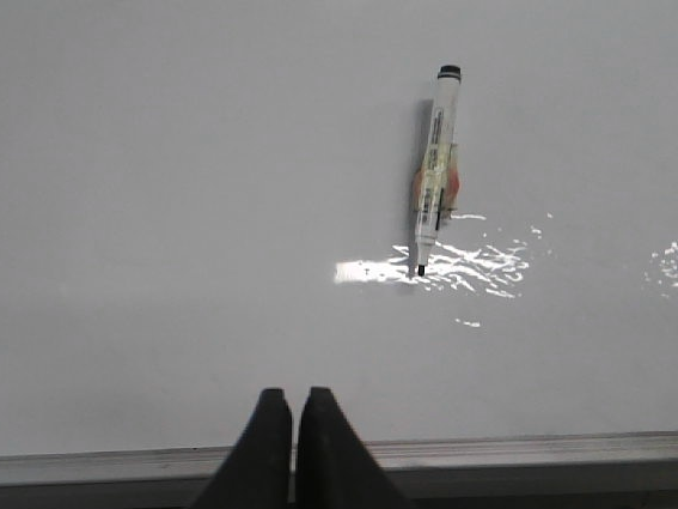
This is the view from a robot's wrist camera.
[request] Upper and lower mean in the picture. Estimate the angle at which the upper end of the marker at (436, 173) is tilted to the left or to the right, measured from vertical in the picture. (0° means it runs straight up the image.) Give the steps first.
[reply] Ends: upper (451, 65); lower (421, 275)
Result: To the right by 8°
